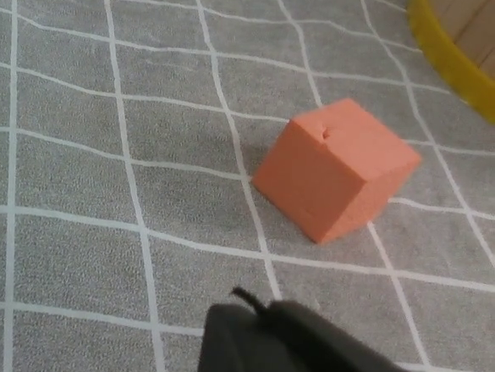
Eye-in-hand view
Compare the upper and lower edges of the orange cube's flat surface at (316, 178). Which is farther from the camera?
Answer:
lower
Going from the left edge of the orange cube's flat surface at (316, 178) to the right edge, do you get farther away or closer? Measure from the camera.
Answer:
closer
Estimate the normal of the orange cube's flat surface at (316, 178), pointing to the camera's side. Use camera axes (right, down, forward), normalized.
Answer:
x=-0.64, y=0.26, z=-0.73
